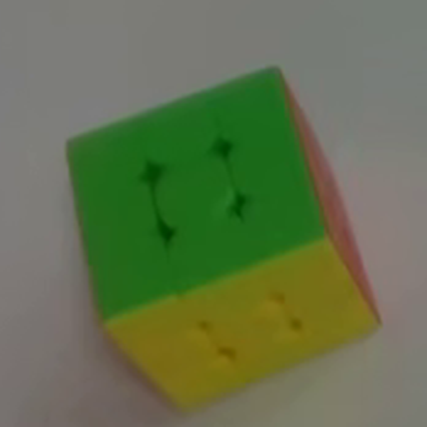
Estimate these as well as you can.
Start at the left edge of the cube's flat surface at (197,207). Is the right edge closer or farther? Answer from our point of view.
Closer
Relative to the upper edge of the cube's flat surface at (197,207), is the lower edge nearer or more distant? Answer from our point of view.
Nearer
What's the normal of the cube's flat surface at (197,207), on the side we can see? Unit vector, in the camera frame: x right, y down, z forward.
(-0.31, -0.48, -0.82)
